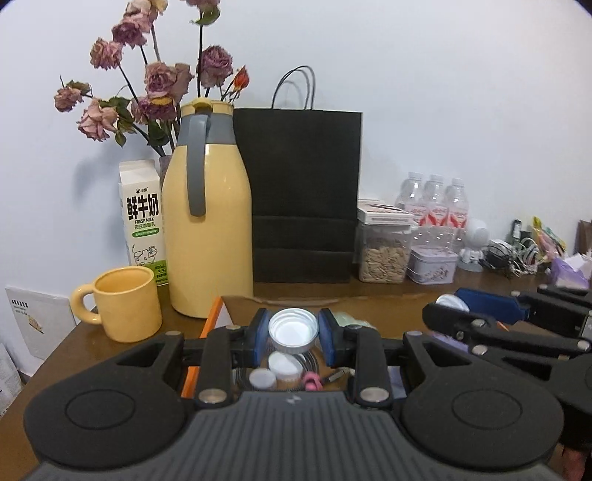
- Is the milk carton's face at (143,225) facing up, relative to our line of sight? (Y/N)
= N
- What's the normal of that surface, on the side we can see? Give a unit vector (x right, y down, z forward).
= x=0.59, y=0.22, z=-0.77
